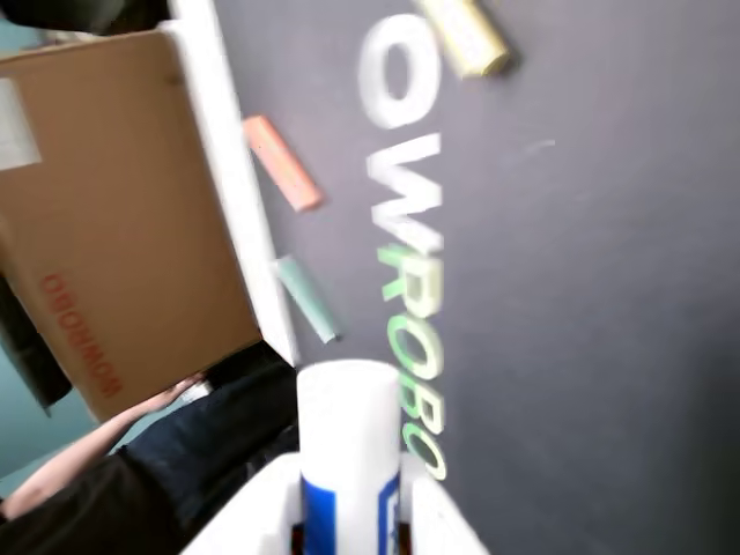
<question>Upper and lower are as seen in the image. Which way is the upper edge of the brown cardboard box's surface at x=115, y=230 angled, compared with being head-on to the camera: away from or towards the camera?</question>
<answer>towards</answer>
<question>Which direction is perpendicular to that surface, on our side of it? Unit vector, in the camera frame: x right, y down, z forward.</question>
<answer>(0.62, 0.29, -0.73)</answer>
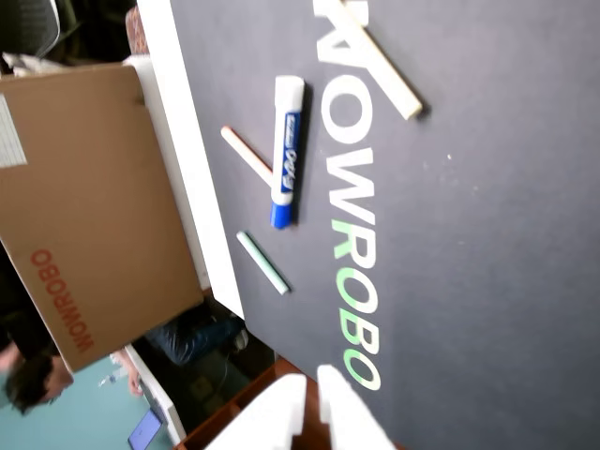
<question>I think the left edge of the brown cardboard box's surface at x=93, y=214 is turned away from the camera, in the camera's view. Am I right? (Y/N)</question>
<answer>N</answer>
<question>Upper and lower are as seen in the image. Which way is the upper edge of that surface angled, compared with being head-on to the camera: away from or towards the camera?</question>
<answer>towards</answer>
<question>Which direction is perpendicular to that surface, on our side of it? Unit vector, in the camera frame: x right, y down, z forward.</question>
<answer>(0.70, 0.21, -0.69)</answer>
